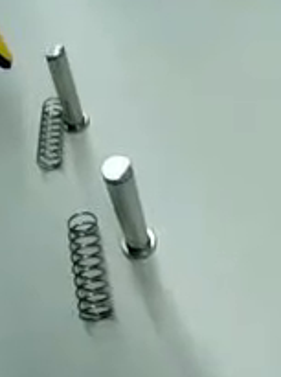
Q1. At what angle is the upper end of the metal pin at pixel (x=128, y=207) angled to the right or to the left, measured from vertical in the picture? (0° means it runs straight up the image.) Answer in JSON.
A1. {"direction": "left", "degrees": 17}

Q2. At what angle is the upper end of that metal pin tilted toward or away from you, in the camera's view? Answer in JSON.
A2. {"direction": "toward", "degrees": 55}

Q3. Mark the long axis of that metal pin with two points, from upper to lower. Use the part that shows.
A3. (x=113, y=156) and (x=144, y=258)

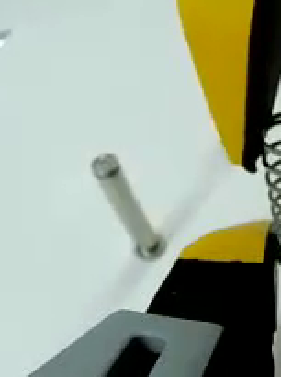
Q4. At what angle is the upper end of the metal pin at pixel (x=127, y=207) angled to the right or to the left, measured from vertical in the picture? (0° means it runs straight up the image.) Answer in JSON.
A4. {"direction": "left", "degrees": 29}

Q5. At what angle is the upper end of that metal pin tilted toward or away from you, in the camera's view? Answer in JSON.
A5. {"direction": "toward", "degrees": 47}

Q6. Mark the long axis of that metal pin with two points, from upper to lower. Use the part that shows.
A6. (x=100, y=156) and (x=156, y=257)

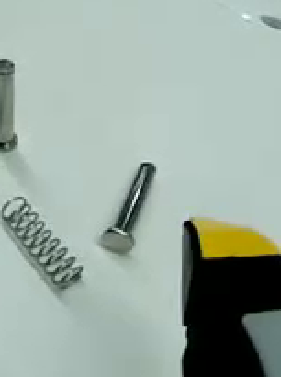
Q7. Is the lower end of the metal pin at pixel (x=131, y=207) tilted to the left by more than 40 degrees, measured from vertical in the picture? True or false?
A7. false

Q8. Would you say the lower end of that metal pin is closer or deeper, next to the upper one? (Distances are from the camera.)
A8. closer

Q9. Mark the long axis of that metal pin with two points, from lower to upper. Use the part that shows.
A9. (x=112, y=251) and (x=149, y=162)

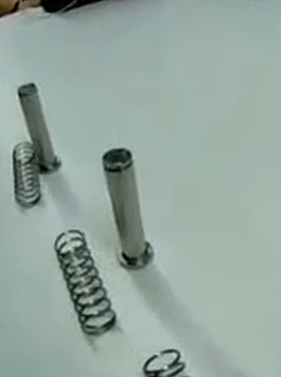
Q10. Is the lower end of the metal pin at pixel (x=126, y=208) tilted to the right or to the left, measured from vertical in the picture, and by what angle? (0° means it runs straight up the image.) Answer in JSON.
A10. {"direction": "right", "degrees": 11}

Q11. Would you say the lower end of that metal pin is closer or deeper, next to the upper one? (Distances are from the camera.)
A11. deeper

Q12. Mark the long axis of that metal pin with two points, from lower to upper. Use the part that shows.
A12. (x=138, y=267) and (x=116, y=148)

